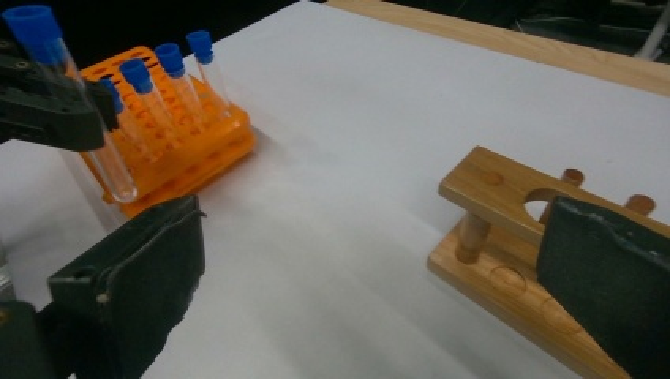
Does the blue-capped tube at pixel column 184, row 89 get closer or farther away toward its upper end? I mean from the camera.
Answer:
Closer
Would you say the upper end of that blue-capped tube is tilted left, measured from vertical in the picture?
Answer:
Yep
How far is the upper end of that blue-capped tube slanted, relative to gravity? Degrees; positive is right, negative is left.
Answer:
2
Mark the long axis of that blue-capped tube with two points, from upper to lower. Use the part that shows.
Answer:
column 163, row 44 and column 204, row 130
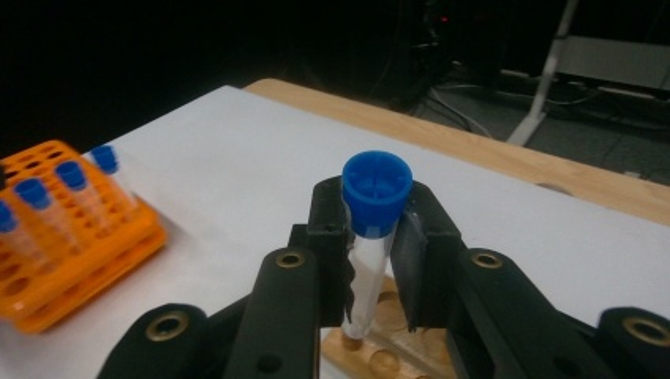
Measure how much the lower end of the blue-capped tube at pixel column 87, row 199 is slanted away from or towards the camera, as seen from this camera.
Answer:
Away by 42 deg
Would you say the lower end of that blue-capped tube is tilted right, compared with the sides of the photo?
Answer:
Yep
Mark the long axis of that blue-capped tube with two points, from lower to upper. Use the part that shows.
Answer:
column 108, row 234 and column 64, row 162
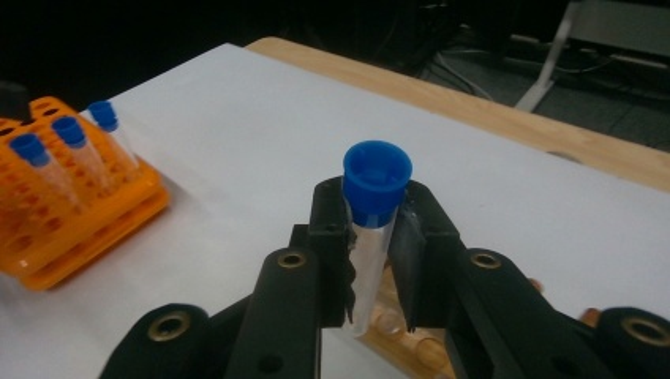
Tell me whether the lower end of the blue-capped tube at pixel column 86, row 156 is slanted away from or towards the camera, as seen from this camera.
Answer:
Away
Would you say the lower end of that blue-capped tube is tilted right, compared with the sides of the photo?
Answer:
Yep
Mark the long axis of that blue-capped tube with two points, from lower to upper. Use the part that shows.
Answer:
column 111, row 192 and column 59, row 117
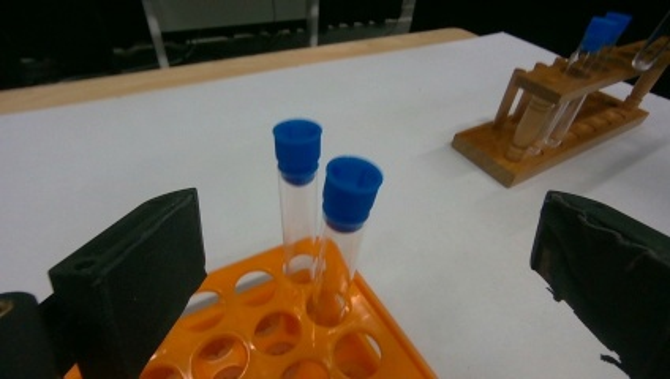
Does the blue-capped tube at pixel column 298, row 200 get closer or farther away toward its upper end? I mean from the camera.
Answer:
Closer
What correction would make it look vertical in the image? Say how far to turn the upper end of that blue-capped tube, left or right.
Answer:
Turn it right by 1 deg
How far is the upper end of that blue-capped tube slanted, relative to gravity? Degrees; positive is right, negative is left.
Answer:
-1
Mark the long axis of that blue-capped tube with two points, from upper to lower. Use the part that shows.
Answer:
column 297, row 119 and column 300, row 282
